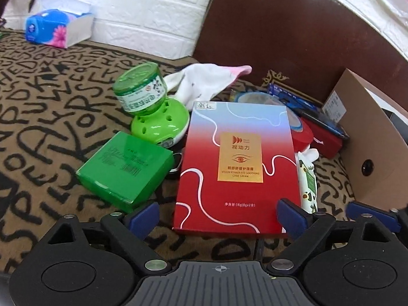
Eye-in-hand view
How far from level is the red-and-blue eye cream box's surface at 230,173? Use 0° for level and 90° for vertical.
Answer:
20°.
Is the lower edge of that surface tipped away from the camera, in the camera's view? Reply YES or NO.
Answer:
NO
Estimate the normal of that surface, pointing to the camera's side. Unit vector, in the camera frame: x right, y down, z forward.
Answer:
x=-0.01, y=-0.56, z=-0.83
